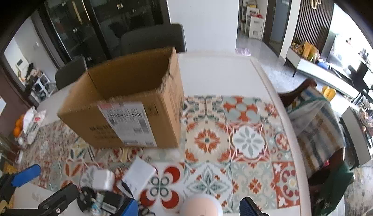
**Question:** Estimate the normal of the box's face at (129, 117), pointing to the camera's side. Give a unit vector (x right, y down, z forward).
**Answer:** x=-0.07, y=0.74, z=-0.67

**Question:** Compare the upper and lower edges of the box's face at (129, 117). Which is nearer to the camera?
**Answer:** The upper edge.

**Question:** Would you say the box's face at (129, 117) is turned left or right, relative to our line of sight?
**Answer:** Left.

